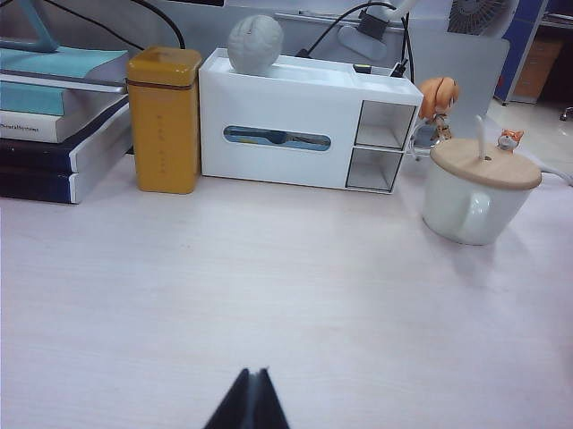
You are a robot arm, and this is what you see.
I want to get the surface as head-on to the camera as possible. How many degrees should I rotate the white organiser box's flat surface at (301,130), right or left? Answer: turn it left by 2 degrees
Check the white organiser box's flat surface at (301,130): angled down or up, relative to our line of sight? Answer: down
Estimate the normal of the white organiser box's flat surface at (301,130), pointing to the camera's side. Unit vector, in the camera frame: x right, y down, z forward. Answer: [0.00, 0.55, -0.84]
